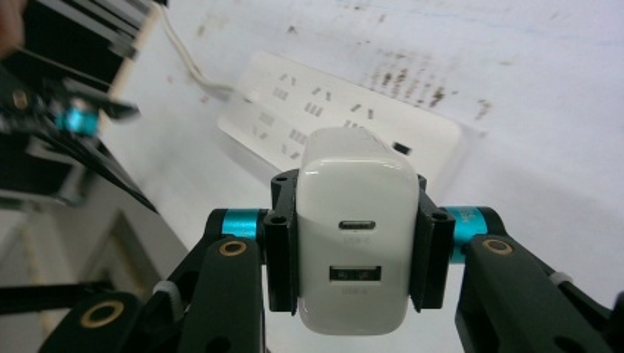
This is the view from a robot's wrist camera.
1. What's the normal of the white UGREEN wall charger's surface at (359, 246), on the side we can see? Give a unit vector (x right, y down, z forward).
(-0.02, 0.27, -0.96)
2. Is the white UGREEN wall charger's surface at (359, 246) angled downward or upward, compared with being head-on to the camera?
downward
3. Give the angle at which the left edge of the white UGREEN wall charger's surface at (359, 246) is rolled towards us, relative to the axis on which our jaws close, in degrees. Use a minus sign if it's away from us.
-1
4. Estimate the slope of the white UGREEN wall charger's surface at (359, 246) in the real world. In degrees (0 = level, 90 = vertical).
43 degrees
